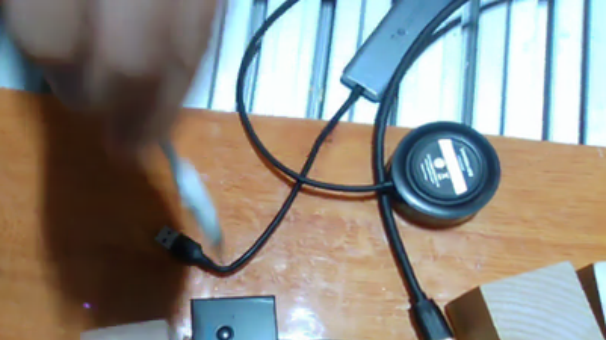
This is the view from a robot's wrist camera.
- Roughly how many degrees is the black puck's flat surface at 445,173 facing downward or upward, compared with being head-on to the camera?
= 19 degrees up
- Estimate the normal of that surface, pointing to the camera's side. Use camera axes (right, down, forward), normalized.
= (-0.02, -0.34, -0.94)
